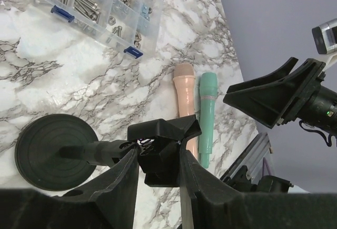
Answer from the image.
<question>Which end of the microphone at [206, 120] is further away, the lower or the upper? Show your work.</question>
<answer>Ends: upper [209, 72]; lower [204, 168]
Axis, lower to upper (right, down, forward): [0.07, -0.98, 0.16]
Result: upper</answer>
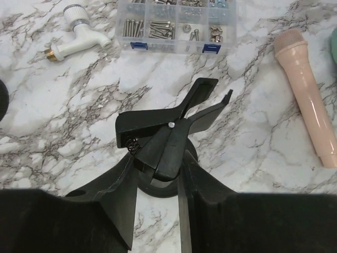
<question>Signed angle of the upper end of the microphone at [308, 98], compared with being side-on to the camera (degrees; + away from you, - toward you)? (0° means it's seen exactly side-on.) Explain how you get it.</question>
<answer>Ends: upper [284, 32]; lower [333, 167]
Axis, lower to upper (right, down, forward): [-0.28, -0.95, 0.10]
Result: 2</answer>
